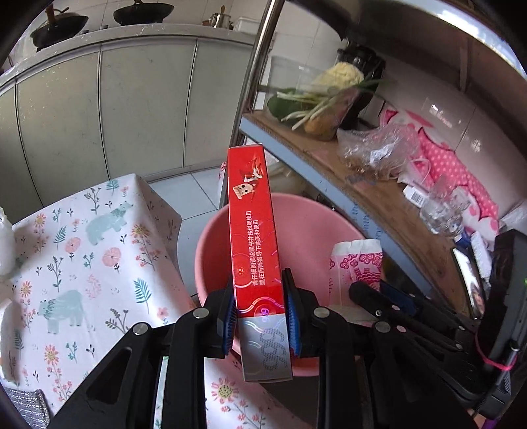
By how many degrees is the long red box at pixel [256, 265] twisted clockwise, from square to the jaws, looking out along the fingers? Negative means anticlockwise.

-7

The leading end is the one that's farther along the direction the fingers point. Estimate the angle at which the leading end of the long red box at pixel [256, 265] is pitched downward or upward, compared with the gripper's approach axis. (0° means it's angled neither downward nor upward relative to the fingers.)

54 degrees up

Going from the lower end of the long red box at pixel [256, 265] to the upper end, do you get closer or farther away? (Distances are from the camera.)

farther away

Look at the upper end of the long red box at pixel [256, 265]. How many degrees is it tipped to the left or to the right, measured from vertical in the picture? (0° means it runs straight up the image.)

6 degrees left

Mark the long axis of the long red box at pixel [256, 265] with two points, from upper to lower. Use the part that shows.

[246, 145] and [269, 383]

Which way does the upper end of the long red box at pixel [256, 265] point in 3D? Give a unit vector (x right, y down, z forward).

x=-0.11, y=-0.91, z=0.40

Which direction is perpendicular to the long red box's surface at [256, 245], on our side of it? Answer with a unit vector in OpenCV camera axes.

x=0.01, y=-0.39, z=-0.92

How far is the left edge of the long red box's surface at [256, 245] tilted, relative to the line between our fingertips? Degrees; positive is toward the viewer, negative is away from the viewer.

0

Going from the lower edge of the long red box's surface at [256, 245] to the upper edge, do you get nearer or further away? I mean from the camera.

further away

